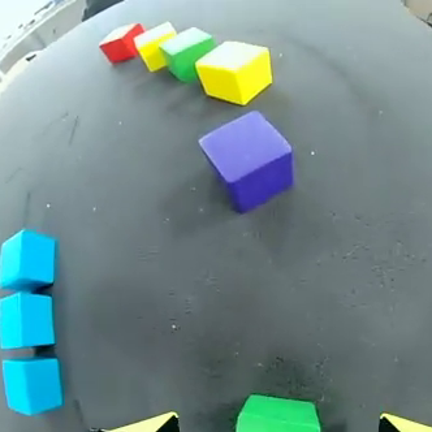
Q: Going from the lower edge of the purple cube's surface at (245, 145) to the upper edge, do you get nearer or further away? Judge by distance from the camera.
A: further away
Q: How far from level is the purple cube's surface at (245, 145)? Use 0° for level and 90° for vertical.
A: 1 degree
